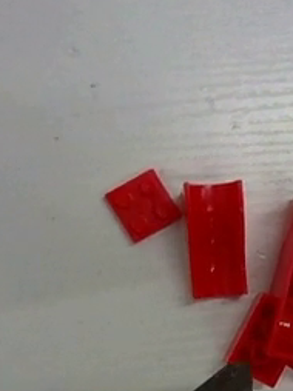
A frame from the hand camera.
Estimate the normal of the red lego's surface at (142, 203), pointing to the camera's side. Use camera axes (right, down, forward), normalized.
x=-0.12, y=-0.07, z=-0.99
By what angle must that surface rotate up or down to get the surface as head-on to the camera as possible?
Turn it down by 3°.
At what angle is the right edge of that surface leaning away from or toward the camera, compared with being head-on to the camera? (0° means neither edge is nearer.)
Toward by 7°.
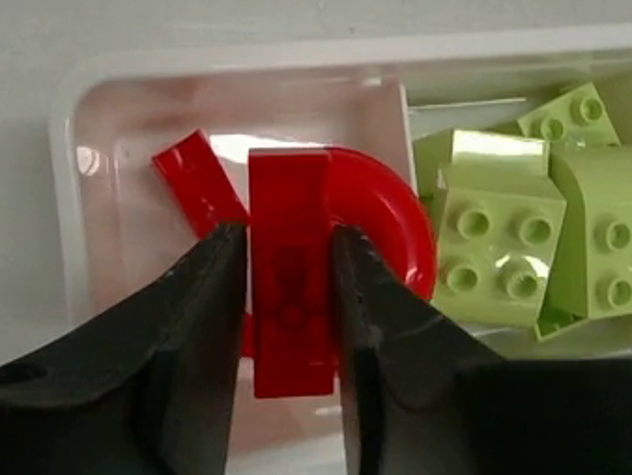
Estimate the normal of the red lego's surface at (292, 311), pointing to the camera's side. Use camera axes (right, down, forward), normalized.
x=0.14, y=0.06, z=-0.99
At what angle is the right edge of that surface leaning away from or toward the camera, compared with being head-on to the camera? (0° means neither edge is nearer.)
Away by 7°.
